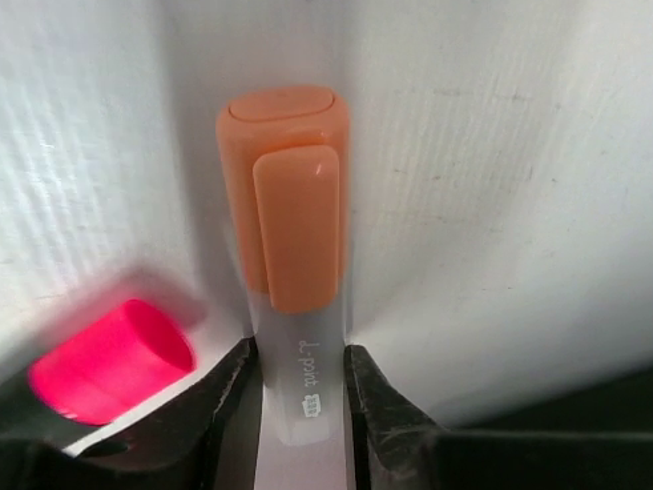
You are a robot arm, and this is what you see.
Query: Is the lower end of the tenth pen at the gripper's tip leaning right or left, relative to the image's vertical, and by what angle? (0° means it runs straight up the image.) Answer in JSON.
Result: {"direction": "right", "degrees": 6}
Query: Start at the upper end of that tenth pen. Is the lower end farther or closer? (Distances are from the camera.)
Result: Farther.
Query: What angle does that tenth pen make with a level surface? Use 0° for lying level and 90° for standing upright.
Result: 3°.
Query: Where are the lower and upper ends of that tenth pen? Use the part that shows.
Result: column 309, row 443 and column 275, row 88
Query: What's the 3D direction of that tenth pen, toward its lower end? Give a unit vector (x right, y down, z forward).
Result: [0.02, 0.75, 0.66]
